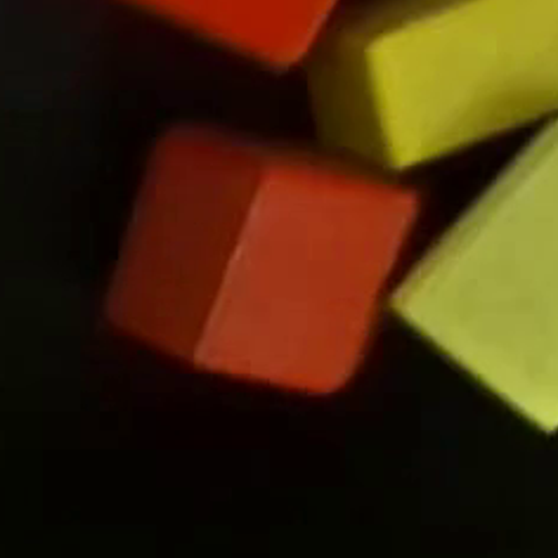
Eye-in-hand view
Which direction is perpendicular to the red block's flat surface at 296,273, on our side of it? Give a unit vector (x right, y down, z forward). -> x=0.32, y=0.34, z=-0.88
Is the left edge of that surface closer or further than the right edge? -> closer
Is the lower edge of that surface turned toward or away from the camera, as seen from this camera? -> away
